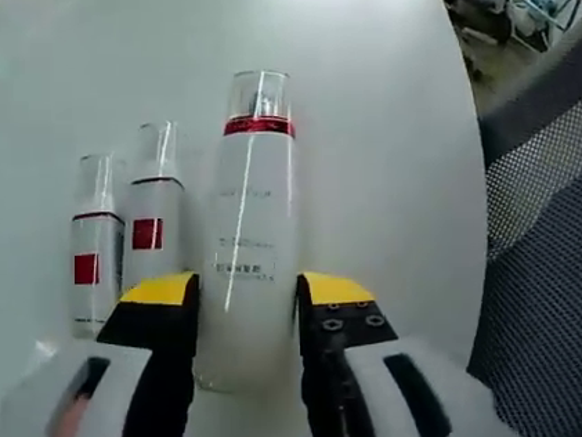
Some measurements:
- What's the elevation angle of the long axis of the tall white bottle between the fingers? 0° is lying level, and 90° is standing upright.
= 3°
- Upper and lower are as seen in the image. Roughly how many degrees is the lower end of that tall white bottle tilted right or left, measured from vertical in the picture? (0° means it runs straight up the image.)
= left by 4°
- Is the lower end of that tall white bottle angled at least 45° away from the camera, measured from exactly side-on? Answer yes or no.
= no
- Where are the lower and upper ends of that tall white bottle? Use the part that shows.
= x=241, y=392 and x=261, y=71
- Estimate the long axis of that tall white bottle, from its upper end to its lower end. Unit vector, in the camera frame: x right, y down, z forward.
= x=0.00, y=0.95, z=-0.31
